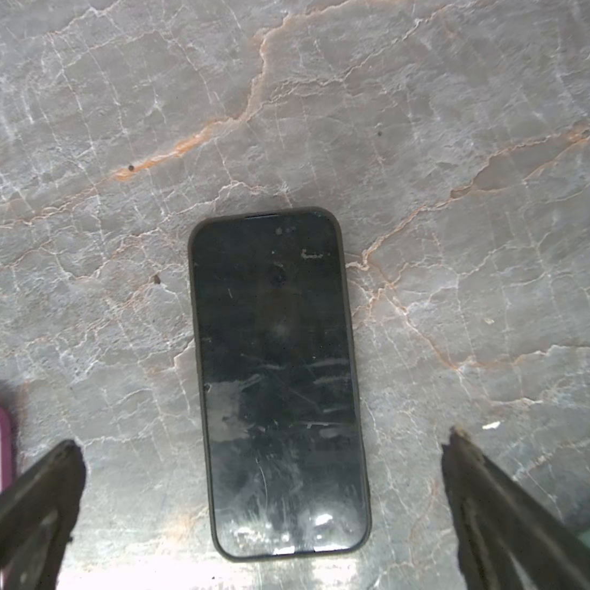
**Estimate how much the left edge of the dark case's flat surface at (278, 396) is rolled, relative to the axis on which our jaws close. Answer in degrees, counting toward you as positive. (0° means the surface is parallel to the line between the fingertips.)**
-3

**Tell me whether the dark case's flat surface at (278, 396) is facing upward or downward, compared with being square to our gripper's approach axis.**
Up

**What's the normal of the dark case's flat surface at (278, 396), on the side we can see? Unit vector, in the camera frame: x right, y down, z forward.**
(0.05, 0.05, -1.00)

